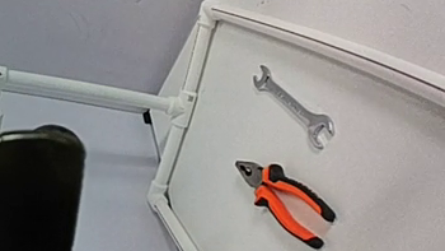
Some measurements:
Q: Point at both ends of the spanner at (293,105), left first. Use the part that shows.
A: (255,74) and (330,138)
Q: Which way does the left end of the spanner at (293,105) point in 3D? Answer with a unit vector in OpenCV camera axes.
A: x=-0.42, y=-0.47, z=0.78
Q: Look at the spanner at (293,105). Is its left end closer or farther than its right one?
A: farther
